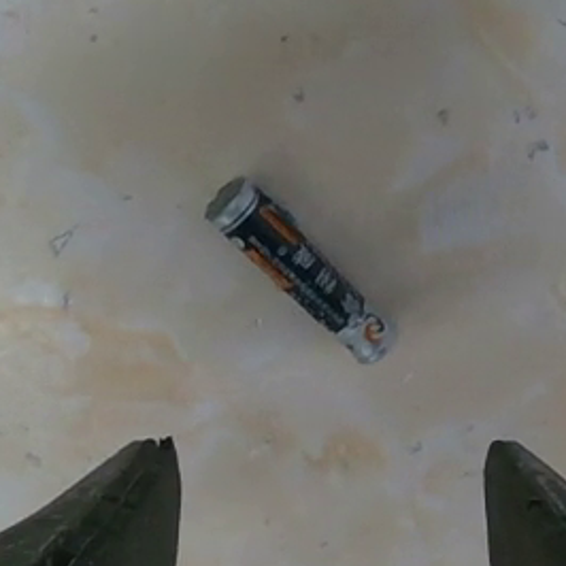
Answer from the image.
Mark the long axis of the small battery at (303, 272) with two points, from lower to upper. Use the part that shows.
(383, 354) and (221, 188)

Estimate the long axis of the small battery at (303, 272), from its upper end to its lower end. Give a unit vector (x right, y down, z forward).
[0.63, 0.63, 0.46]

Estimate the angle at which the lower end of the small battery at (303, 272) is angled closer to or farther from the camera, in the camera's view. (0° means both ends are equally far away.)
28° farther.

